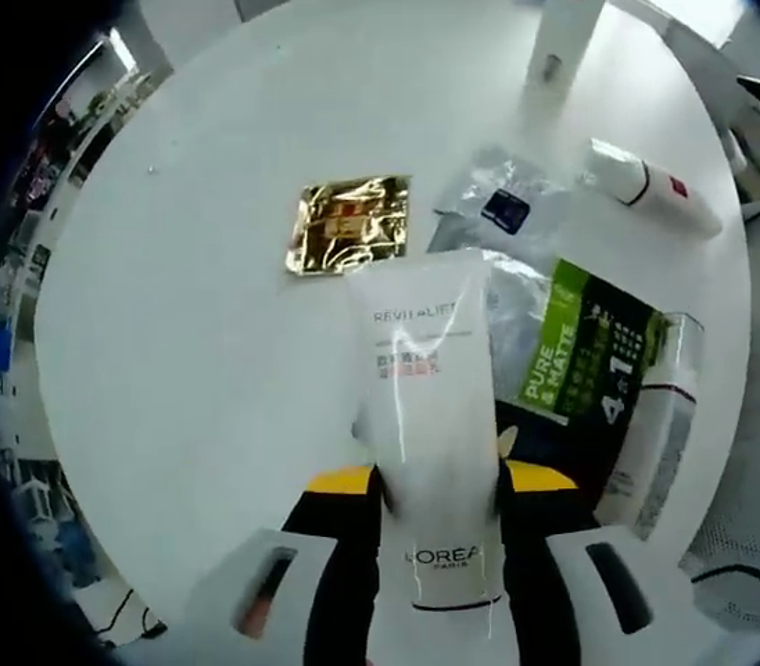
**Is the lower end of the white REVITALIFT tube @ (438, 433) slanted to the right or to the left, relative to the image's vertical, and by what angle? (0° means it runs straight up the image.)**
5° to the right

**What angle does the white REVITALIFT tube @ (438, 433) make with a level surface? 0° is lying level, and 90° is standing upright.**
3°

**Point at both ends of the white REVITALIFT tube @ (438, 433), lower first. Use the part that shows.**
(454, 609) and (421, 253)

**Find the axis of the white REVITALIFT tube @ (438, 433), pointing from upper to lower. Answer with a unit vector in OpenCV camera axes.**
(0.07, 0.99, -0.15)

